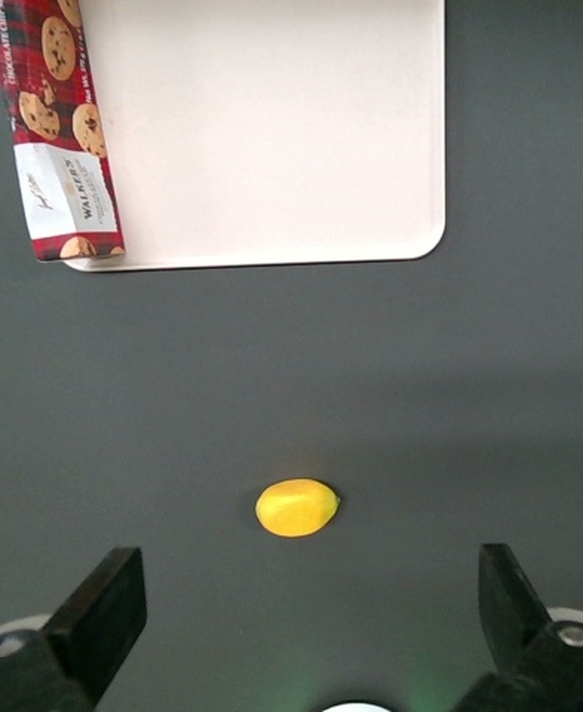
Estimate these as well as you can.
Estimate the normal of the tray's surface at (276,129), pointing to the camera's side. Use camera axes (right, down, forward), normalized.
x=-0.11, y=0.22, z=-0.97
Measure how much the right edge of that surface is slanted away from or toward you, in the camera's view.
8 degrees toward me.
